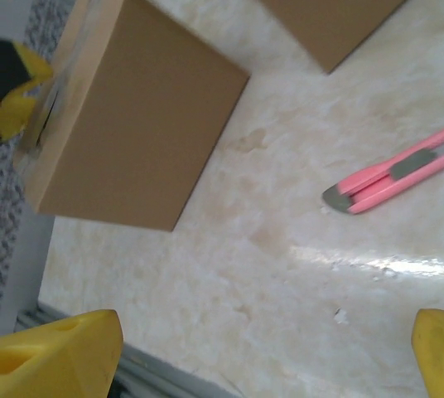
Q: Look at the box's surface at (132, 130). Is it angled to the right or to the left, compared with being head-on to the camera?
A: Right
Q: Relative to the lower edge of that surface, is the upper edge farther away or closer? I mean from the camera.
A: Closer
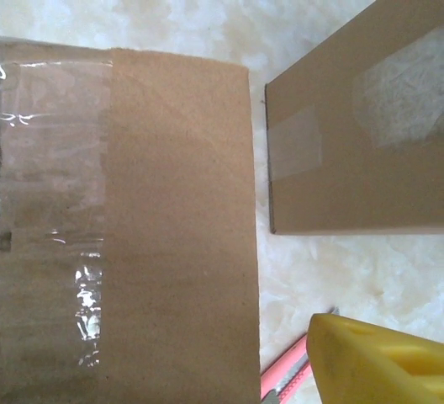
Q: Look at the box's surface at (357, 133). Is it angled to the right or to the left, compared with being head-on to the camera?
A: Left
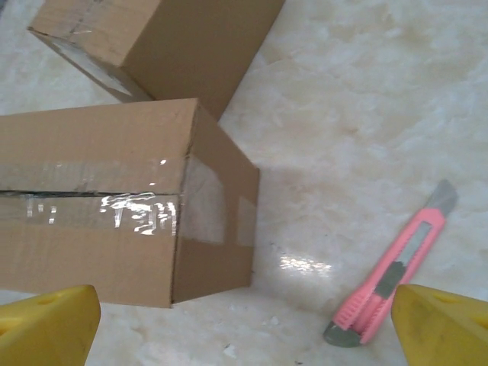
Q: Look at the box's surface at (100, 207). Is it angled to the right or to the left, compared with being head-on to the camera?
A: Left
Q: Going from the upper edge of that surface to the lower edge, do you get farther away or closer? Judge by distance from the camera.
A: Closer
